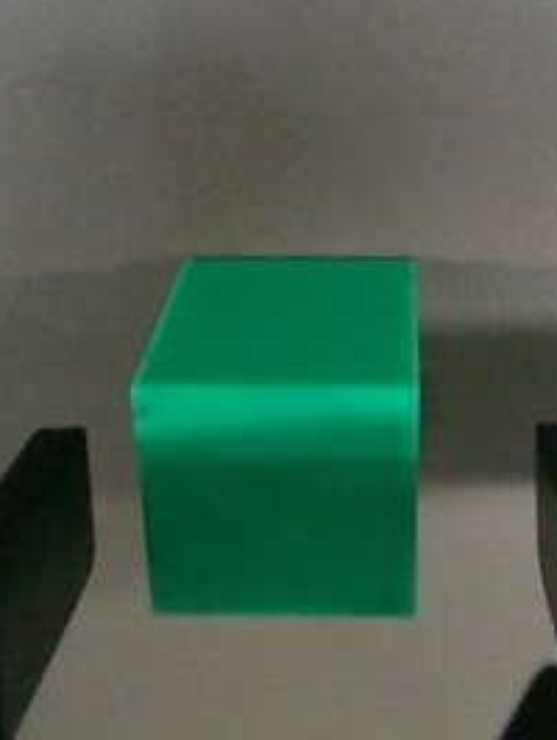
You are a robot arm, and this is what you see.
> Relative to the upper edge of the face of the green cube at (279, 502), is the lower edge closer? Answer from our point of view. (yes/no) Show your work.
Normal (right, down, forward): x=-0.11, y=0.49, z=-0.87
Result: No.
